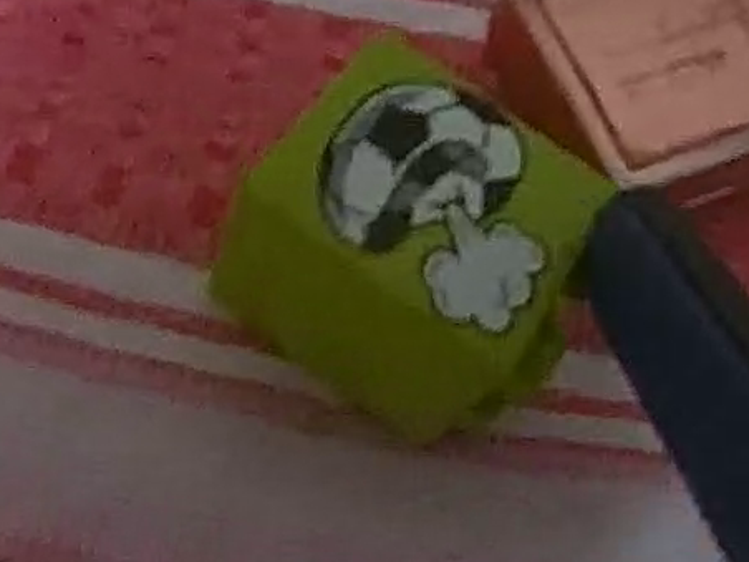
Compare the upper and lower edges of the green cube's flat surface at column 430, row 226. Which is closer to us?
Lower

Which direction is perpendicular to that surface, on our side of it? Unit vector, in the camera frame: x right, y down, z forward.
(0.19, -0.31, -0.93)

